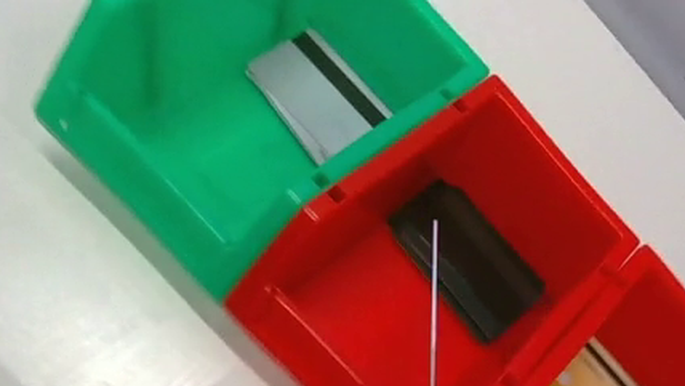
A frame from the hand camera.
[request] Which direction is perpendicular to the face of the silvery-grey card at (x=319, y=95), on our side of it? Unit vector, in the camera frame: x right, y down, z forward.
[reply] (0.21, -0.47, -0.86)
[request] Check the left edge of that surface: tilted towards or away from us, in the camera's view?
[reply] Towards us
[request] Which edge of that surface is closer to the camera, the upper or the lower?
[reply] The lower edge
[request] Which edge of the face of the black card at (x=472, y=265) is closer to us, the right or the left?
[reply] The left edge
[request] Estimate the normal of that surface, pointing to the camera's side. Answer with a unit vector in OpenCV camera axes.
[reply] (0.23, -0.49, -0.84)
